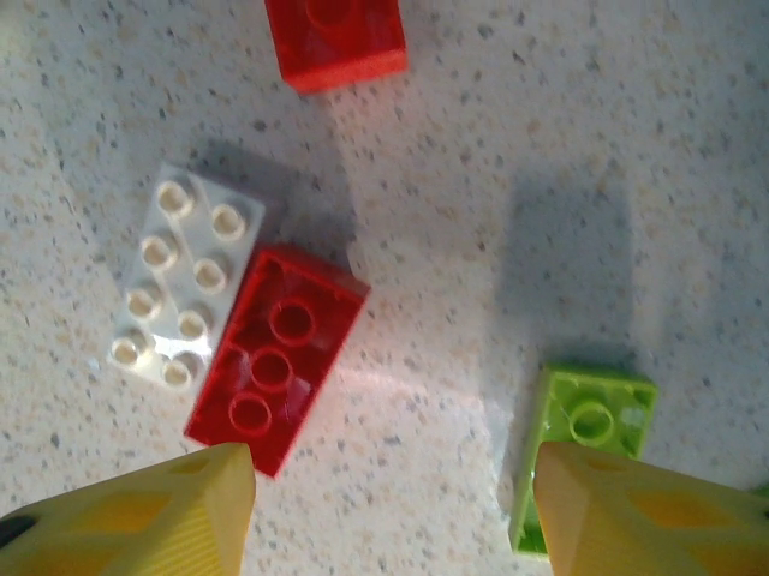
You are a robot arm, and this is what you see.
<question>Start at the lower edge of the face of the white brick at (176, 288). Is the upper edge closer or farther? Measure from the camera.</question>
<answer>Closer</answer>
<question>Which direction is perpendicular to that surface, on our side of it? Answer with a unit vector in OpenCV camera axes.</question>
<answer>x=-0.07, y=0.21, z=-0.98</answer>
